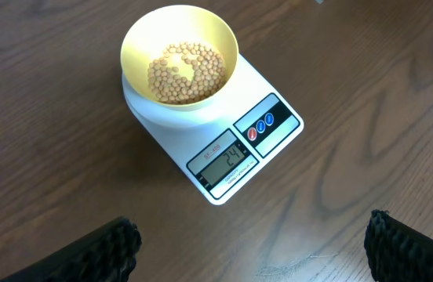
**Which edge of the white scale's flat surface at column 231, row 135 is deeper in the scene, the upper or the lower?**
upper

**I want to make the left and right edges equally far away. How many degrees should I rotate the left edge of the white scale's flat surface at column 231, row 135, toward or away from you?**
turn it away from me by 4 degrees

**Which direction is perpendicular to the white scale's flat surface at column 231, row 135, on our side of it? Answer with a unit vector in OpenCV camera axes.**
x=0.02, y=-0.20, z=-0.98

